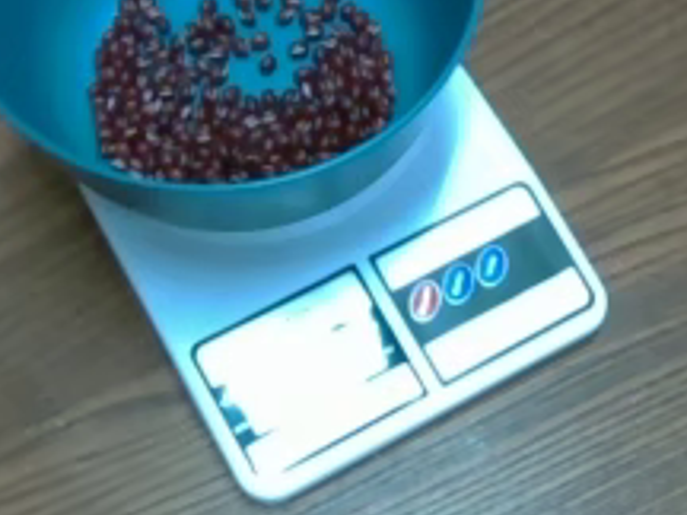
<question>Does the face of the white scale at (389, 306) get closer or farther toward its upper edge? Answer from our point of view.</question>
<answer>Farther</answer>
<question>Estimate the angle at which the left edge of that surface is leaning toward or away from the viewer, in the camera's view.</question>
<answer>3° toward</answer>
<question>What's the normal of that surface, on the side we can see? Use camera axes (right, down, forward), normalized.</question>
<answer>(0.01, -0.35, -0.94)</answer>
